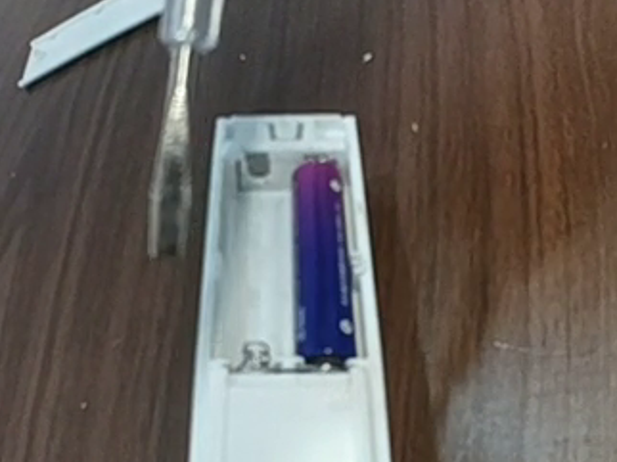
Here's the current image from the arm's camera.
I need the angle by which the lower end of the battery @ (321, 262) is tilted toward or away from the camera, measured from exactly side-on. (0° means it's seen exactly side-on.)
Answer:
toward by 37 degrees
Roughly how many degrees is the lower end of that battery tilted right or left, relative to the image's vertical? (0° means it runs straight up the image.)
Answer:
right by 4 degrees
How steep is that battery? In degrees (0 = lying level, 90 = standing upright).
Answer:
5 degrees
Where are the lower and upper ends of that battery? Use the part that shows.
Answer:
(327, 366) and (314, 159)
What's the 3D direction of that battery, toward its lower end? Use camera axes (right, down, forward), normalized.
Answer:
[0.04, 0.77, -0.63]
